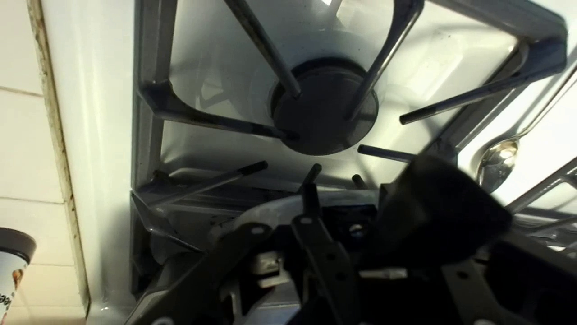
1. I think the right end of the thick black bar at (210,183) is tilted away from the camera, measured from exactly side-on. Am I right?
no
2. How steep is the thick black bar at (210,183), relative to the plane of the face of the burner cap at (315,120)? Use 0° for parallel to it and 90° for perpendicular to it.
6°
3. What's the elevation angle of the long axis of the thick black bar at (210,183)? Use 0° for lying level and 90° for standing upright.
0°
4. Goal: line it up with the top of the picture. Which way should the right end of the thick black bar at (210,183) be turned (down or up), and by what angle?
turn it down by 20°
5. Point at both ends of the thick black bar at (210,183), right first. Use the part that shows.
(267,163) and (148,206)
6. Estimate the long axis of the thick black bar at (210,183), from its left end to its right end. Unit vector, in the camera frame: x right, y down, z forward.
(0.93, -0.33, -0.18)
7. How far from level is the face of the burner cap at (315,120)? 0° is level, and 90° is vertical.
12°
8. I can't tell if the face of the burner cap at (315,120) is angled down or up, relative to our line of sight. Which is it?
down
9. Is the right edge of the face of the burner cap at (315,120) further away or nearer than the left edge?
further away
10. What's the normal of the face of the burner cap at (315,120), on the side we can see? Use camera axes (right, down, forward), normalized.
(0.16, 0.56, -0.81)
